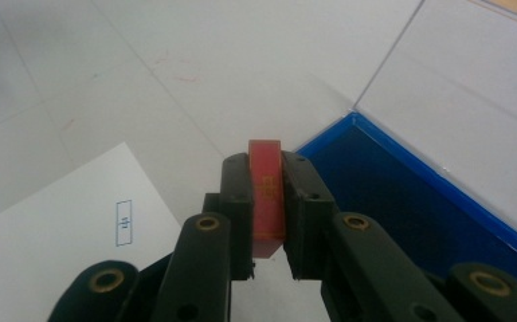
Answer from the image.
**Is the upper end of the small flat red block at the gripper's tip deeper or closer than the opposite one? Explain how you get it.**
Ends: upper <264, 139>; lower <270, 257>
Axis, lower to upper (right, down, forward): x=-0.03, y=-0.86, z=0.50
Result: Deeper

